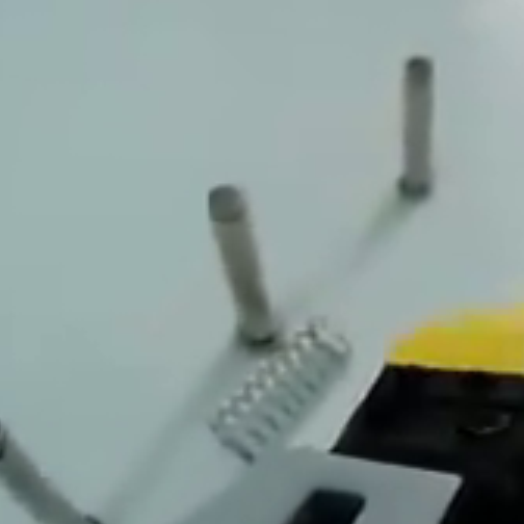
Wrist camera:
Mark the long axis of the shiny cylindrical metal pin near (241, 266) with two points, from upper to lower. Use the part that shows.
(224, 185) and (263, 345)

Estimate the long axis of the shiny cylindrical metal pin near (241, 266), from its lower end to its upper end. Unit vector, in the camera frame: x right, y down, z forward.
x=-0.12, y=-0.70, z=-0.70

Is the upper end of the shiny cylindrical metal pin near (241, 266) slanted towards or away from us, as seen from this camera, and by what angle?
46 degrees towards

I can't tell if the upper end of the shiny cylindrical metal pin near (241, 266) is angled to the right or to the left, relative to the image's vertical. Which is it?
Left

